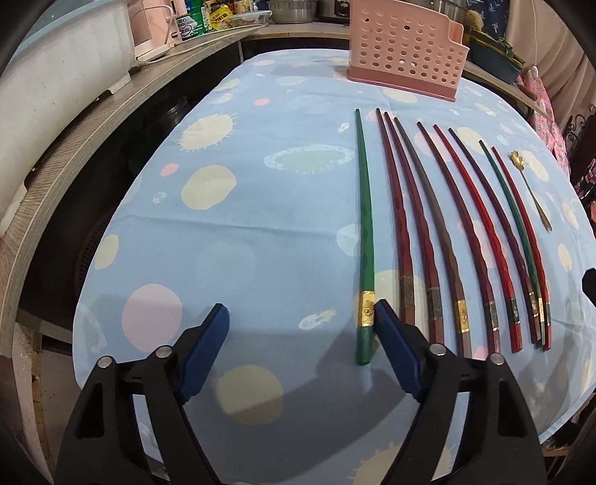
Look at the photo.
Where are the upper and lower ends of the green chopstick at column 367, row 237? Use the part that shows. column 357, row 109 and column 362, row 365
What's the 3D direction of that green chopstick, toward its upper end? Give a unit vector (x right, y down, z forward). x=0.13, y=-0.87, z=0.48
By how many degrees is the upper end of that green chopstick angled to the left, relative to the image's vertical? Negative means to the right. 1
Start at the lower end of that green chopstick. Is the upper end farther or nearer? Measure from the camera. Farther.
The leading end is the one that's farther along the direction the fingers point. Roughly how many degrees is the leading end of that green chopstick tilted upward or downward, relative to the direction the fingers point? Upward by 46°.
